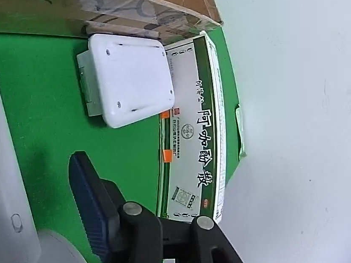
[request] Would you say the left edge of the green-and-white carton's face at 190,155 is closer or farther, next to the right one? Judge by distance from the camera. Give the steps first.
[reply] Normal (right, down, forward): [-0.51, 0.01, -0.86]
Result: Farther.
